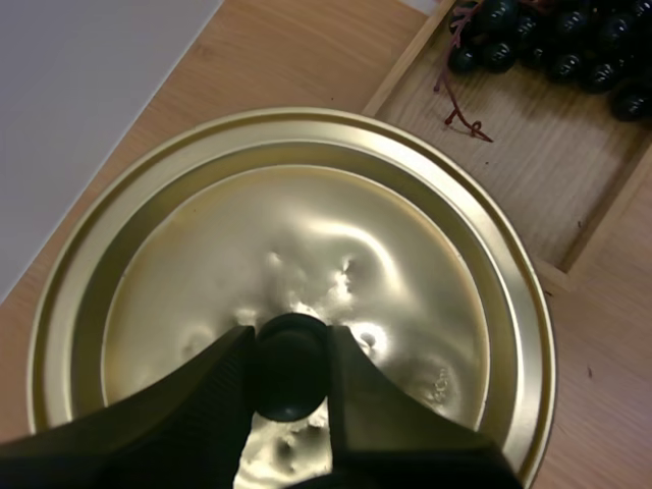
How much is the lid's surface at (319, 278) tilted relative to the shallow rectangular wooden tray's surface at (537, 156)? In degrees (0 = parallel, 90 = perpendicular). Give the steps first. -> Normal (right, down, forward): x=-0.03, y=-0.07, z=-1.00
Other normal: x=-0.13, y=-0.15, z=-0.98
Result: 7 degrees
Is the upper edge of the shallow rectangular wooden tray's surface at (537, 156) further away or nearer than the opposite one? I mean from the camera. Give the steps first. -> Normal (right, down, forward): x=-0.13, y=-0.15, z=-0.98
Result: Further away
